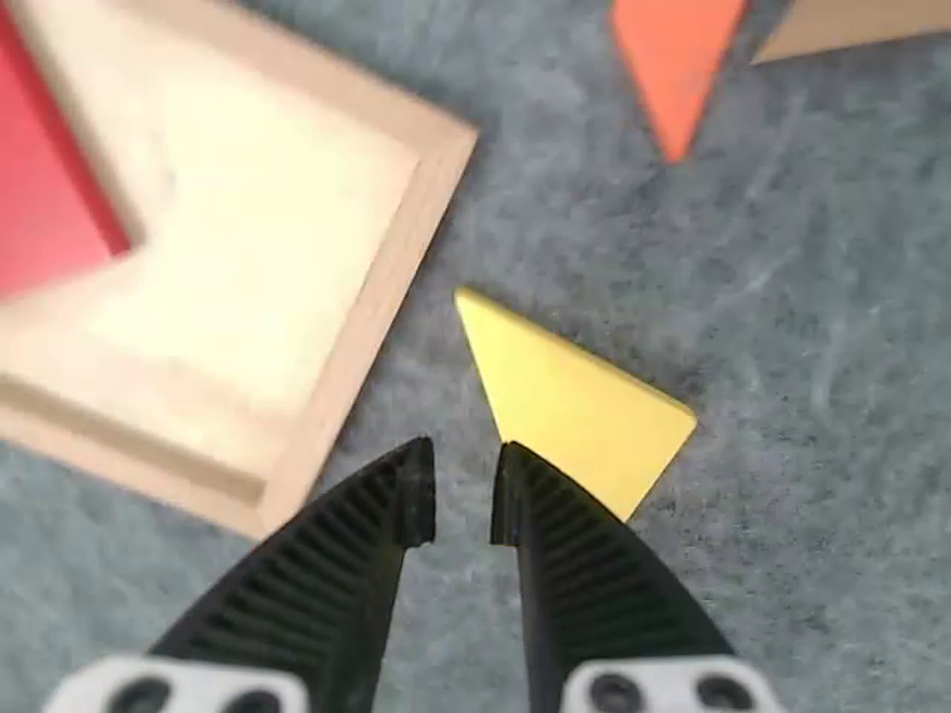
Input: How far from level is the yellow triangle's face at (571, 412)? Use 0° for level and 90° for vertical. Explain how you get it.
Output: Normal (right, down, forward): (-0.03, 0.35, -0.94)
Up: (0.04, 0.33, -0.94)
Result: 4 degrees
